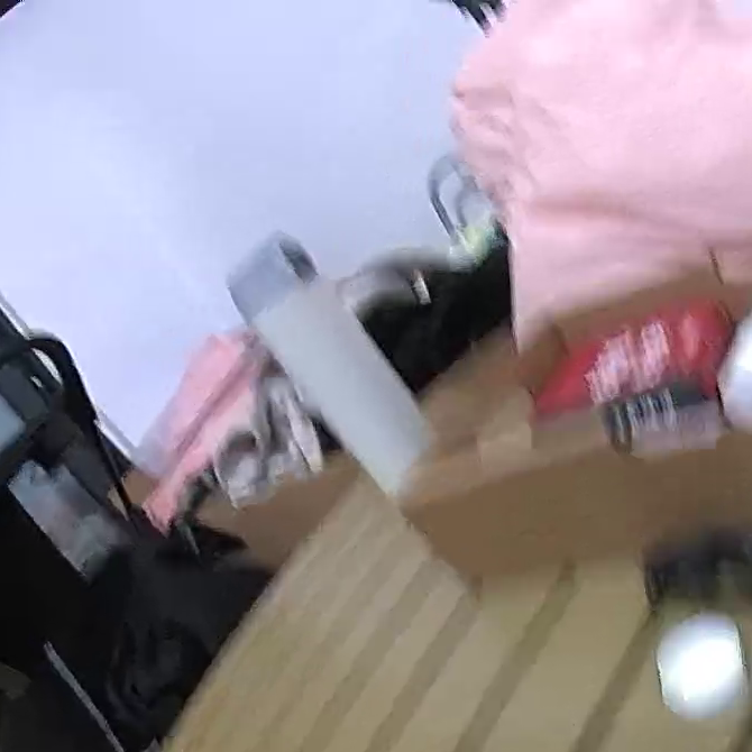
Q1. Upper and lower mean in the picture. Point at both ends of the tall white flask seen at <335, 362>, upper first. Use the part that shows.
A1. <252, 251> and <420, 476>

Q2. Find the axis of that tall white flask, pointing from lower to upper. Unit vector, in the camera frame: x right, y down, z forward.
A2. [-0.58, -0.80, -0.17]

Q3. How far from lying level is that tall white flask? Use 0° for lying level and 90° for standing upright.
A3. 88 degrees.

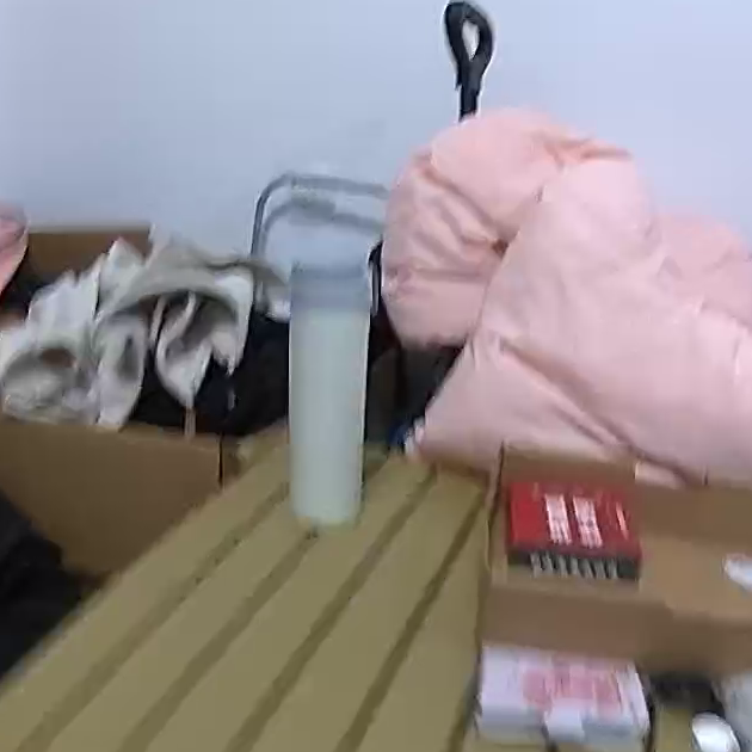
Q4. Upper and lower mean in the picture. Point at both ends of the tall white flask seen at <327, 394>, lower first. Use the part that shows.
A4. <324, 525> and <332, 264>

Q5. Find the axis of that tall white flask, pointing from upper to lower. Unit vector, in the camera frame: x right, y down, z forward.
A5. [-0.05, 0.94, 0.33]

